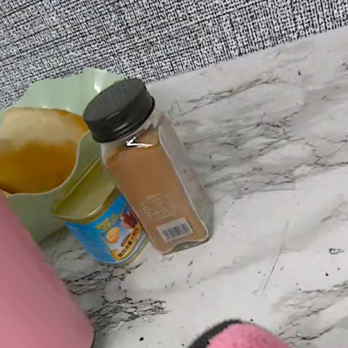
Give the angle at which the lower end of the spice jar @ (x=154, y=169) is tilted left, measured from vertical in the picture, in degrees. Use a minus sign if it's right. -28
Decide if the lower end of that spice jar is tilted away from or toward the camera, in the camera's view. Away.
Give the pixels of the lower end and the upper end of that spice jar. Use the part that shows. (x=195, y=247) and (x=110, y=85)
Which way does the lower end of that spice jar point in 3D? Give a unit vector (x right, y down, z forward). (0.42, 0.79, 0.46)
